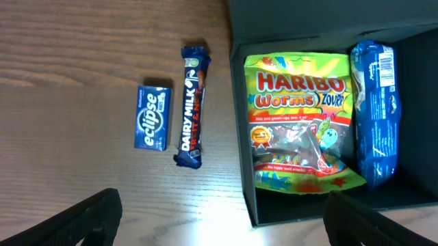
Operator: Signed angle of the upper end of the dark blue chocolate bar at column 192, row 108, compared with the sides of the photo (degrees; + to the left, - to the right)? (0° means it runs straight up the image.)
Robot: -3
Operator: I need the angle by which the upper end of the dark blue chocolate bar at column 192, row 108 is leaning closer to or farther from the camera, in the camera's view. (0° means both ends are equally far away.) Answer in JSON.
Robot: {"direction": "closer", "degrees": 4}
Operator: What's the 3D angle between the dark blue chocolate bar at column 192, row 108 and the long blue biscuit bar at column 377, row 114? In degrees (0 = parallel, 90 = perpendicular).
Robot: 12 degrees.
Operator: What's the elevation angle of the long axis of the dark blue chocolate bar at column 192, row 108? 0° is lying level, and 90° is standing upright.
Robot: 0 degrees.
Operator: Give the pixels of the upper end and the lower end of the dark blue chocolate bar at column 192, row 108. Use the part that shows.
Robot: column 196, row 46 and column 189, row 168
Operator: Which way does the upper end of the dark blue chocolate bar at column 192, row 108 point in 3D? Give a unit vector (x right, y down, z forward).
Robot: (0.07, -0.99, -0.13)
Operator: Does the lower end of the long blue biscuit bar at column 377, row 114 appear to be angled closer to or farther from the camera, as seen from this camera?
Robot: Farther.
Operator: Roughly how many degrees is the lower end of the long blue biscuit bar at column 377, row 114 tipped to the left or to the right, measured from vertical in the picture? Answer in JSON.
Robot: {"direction": "right", "degrees": 3}
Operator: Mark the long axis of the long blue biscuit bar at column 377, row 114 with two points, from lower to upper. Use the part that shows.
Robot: column 380, row 189 and column 373, row 39
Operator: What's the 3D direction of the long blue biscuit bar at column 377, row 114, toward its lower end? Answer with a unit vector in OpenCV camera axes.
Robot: (0.14, 0.98, 0.12)
